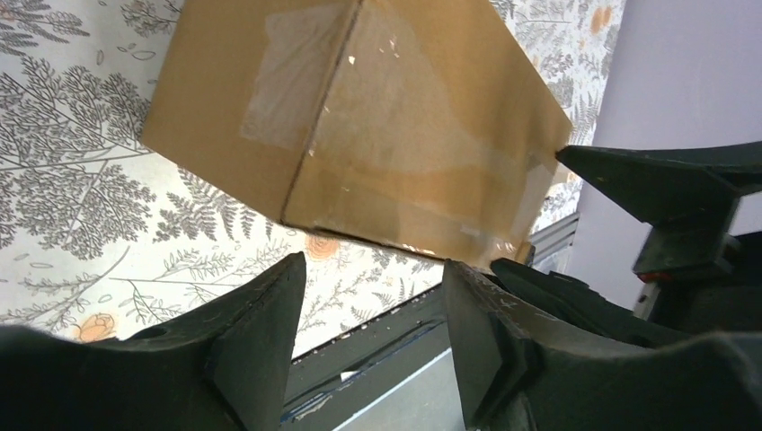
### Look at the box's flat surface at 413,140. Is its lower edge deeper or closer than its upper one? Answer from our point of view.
deeper

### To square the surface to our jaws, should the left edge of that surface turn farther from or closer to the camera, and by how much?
turn it 43 degrees farther from the camera

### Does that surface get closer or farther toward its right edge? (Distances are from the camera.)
farther

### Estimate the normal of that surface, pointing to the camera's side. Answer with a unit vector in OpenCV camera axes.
[0.68, 0.28, -0.68]

